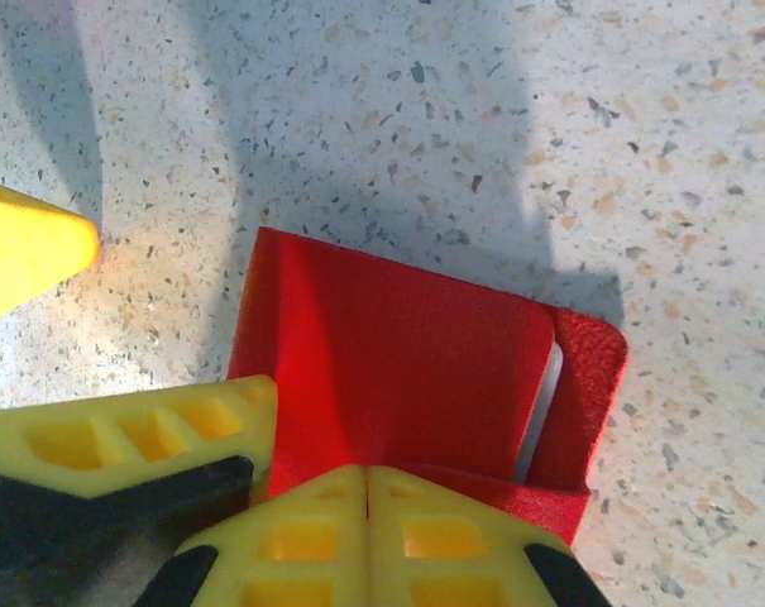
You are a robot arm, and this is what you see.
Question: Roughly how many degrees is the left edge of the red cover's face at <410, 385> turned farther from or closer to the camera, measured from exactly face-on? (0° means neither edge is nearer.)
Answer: Farther by 18 deg

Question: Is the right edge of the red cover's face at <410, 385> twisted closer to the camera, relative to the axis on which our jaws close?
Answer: Yes

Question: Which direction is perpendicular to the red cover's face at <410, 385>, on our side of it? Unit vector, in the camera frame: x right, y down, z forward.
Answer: (-0.37, -0.05, -0.93)

